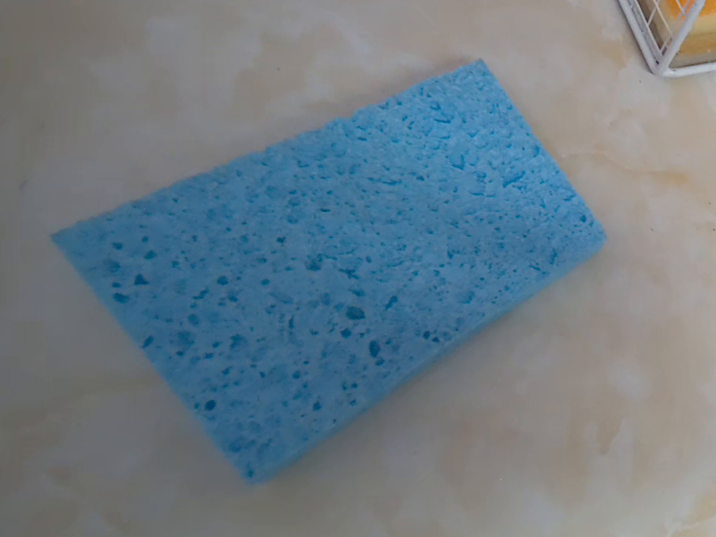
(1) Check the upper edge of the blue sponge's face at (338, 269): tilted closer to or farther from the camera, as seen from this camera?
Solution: Farther.
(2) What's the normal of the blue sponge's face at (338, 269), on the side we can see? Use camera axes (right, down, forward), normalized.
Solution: [-0.12, -0.29, -0.95]
